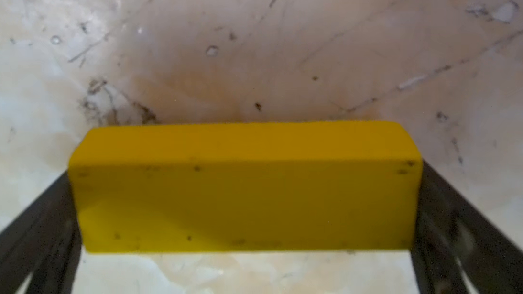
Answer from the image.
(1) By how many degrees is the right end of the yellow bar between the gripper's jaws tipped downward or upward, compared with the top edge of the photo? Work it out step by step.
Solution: Ends: right (428, 191); left (64, 189)
Result: 0 deg
